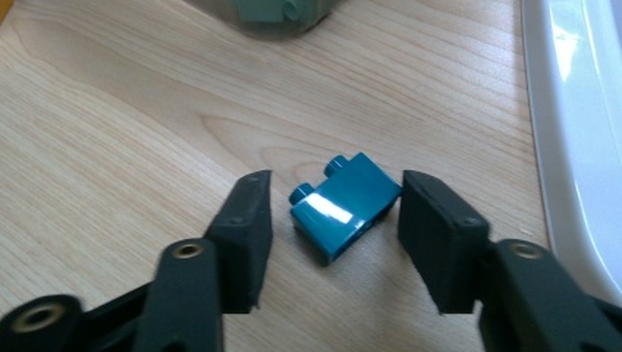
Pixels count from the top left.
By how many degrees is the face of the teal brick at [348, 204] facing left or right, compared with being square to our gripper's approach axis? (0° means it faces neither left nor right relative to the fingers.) right by 3 degrees
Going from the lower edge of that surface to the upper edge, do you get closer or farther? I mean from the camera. farther
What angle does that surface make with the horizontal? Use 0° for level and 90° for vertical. 5 degrees
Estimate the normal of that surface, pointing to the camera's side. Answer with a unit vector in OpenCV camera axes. [0.05, -0.45, -0.89]
